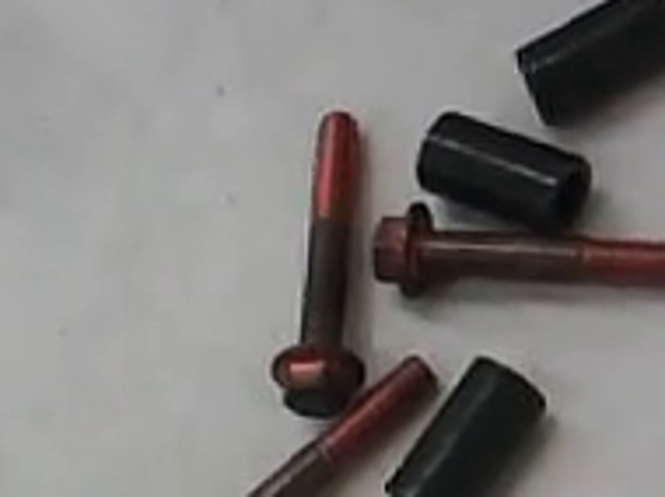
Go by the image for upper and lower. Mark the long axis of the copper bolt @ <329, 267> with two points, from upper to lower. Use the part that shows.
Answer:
<344, 113> and <314, 415>
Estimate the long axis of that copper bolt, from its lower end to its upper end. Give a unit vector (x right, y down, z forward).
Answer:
[0.07, -0.80, 0.59]
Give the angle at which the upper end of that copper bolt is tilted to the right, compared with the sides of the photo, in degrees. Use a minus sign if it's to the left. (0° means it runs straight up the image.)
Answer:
6
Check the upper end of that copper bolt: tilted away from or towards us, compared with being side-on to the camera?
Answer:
away
